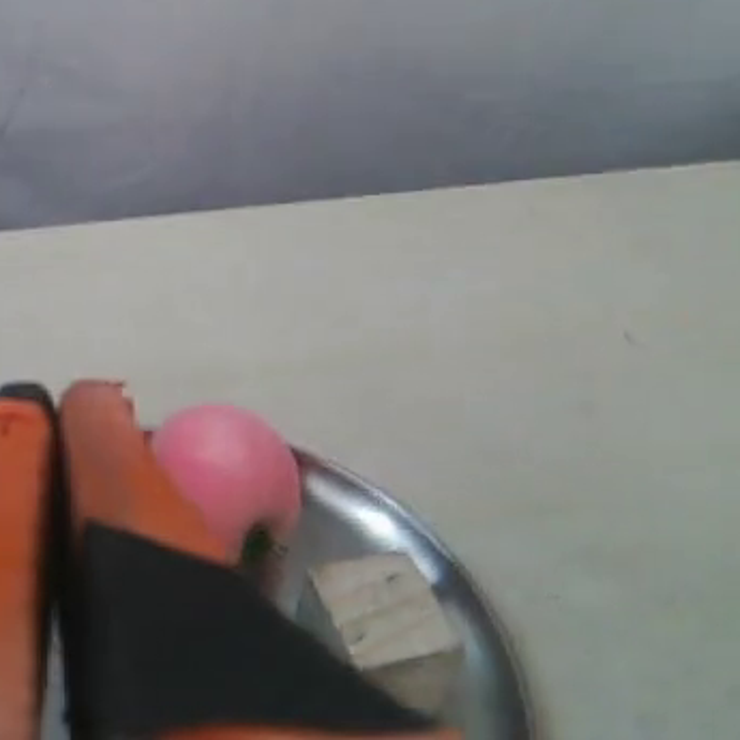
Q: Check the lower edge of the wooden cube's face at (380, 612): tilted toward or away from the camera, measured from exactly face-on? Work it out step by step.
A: Normal (right, down, forward): x=0.20, y=-0.76, z=-0.62
Result: toward the camera
